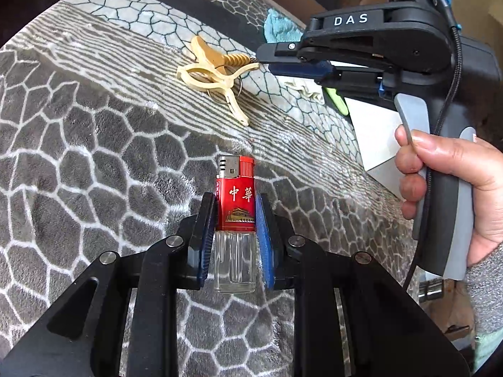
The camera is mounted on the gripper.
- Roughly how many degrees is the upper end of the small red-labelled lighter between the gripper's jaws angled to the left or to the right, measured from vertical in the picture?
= 0°.
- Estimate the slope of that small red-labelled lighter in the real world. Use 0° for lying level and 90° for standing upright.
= 10°.
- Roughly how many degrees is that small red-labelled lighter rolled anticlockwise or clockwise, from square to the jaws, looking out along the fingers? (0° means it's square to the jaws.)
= 1° anticlockwise.
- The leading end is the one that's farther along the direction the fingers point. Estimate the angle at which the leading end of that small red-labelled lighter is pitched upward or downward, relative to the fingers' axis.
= 54° up.
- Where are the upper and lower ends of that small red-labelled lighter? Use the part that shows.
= x=234, y=155 and x=234, y=293
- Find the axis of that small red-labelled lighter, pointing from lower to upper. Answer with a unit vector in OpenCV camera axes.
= [-0.03, -0.99, 0.15]
